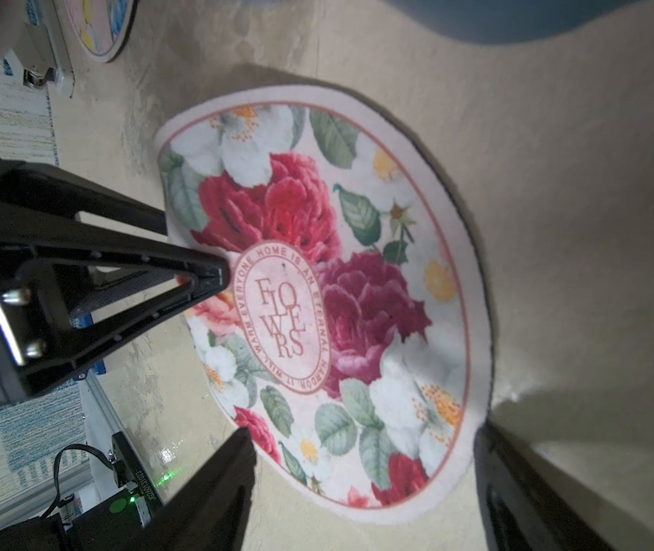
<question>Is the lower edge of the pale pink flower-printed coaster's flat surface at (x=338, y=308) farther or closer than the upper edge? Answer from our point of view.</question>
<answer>Farther.</answer>
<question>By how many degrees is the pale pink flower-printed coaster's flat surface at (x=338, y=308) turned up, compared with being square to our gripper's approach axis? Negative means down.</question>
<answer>12</answer>
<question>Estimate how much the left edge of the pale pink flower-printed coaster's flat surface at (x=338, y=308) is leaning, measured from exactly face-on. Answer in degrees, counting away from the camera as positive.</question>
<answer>40</answer>
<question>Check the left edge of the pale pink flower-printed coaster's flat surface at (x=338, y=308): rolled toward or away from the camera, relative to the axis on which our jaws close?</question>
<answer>Away from the camera.</answer>
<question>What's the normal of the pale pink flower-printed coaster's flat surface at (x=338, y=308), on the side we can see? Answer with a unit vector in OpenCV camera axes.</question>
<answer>x=-0.65, y=0.21, z=-0.73</answer>
